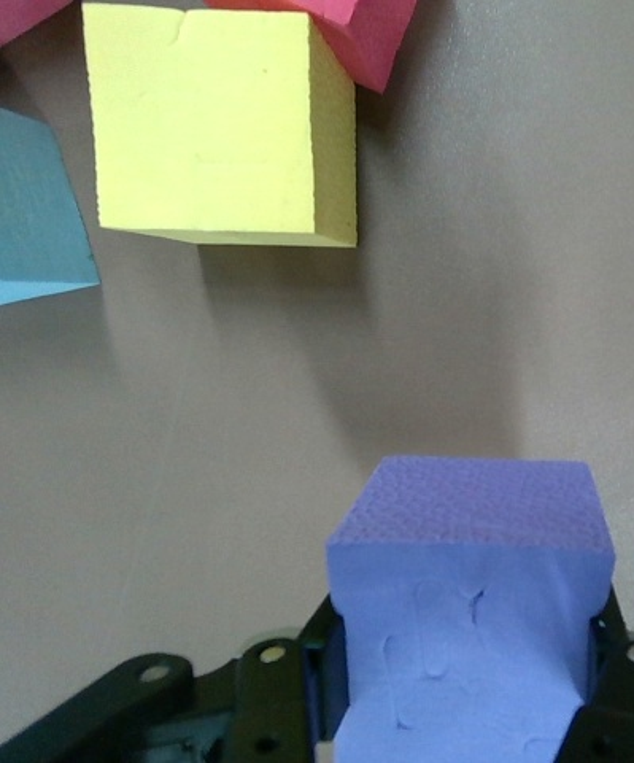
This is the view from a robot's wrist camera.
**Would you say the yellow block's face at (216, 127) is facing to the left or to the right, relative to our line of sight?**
left

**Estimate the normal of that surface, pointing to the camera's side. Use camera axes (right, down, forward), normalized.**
[-0.26, 0.15, -0.95]

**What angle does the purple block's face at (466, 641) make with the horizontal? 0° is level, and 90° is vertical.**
2 degrees

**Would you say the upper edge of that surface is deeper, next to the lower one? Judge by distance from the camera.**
no

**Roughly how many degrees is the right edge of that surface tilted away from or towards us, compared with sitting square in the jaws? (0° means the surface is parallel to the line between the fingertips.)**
0 degrees

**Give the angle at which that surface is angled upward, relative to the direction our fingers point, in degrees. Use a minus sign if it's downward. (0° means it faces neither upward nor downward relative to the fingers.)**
-4

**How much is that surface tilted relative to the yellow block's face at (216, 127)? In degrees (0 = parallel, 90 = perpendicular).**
2 degrees

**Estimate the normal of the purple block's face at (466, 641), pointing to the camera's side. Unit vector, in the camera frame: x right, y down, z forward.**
[-0.30, 0.15, -0.94]

